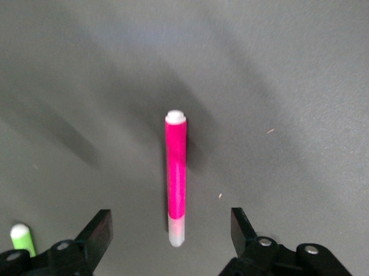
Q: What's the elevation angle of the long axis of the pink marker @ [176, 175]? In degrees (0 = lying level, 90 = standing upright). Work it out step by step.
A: Ends: lower [175, 246]; upper [178, 110]
Axis, upper to lower (right, down, forward): x=-0.03, y=0.90, z=0.44
Up: x=-0.10, y=0.42, z=-0.90
Result: 1 deg
